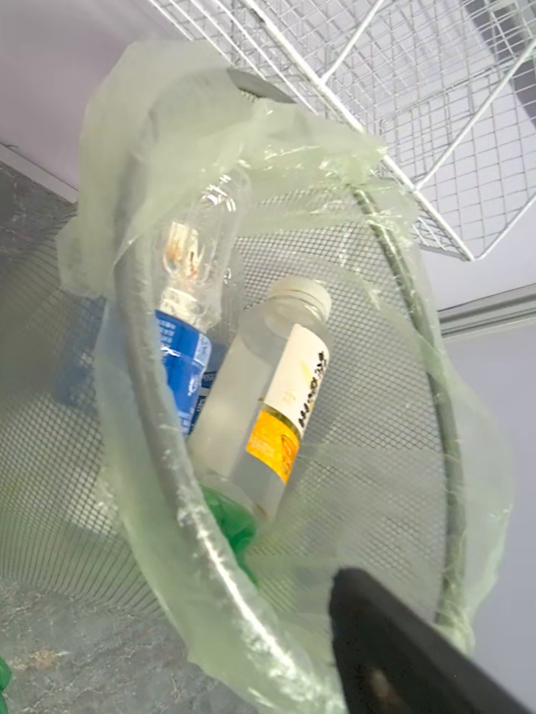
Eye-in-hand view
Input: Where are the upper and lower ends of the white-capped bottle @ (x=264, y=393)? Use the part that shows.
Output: (x=301, y=277) and (x=228, y=509)
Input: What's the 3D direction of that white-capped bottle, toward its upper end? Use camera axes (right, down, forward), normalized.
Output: x=0.26, y=-0.79, z=0.56
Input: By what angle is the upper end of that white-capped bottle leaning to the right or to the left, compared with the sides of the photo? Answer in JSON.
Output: {"direction": "right", "degrees": 17}
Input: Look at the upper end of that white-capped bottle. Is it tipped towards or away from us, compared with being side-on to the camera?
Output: Away.
